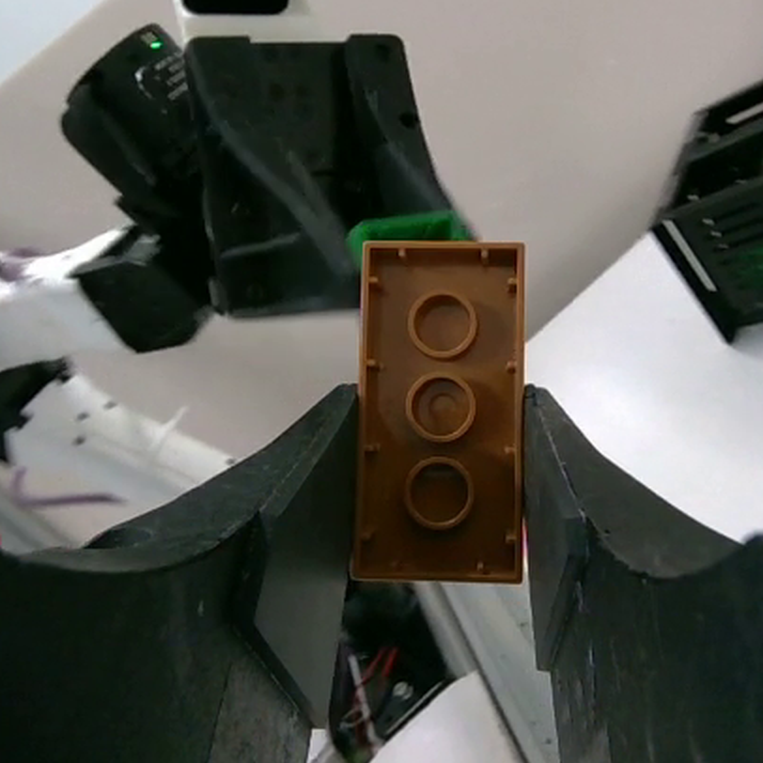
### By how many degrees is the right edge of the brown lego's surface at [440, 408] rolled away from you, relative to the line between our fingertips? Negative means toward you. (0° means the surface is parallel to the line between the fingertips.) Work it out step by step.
Normal (right, down, forward): (-0.11, -0.16, -0.98)
Line between the fingertips: (0.99, 0.01, -0.13)
Result: 1

